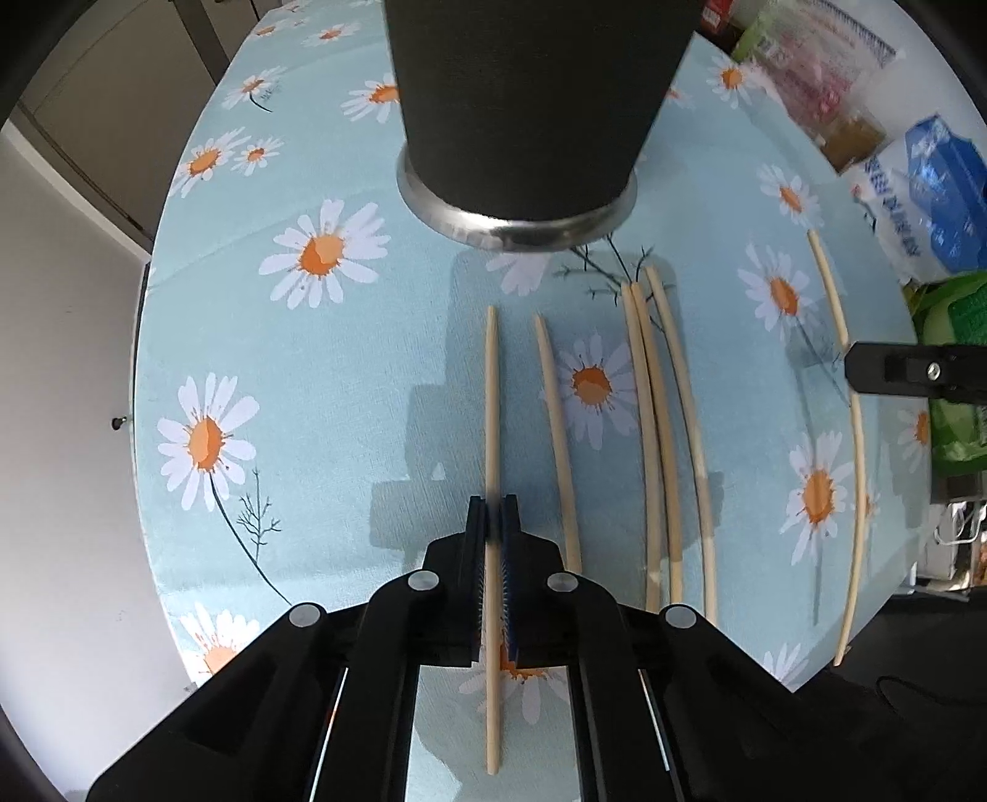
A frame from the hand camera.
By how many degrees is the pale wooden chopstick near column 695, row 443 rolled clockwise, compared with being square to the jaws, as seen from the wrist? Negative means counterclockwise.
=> -9
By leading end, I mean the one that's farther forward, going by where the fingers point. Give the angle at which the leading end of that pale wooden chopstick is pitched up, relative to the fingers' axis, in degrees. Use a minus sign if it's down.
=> 65
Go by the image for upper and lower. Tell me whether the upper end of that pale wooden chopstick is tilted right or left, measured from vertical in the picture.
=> left
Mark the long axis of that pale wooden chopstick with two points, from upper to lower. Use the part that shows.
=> column 650, row 265 and column 710, row 625
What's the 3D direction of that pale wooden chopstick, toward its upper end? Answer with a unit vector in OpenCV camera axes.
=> (-0.14, -0.97, 0.19)
